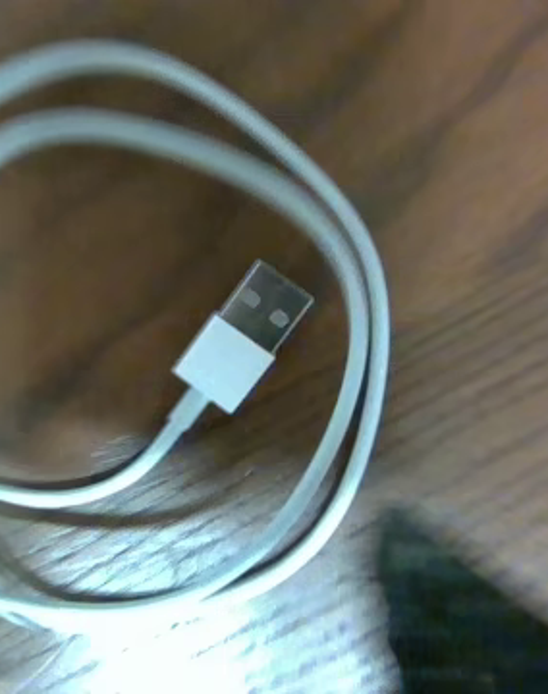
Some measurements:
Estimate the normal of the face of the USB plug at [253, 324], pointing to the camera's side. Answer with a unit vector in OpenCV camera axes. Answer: (0.12, 0.06, -0.99)
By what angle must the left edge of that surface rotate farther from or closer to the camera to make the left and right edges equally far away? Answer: turn it 5 deg farther from the camera
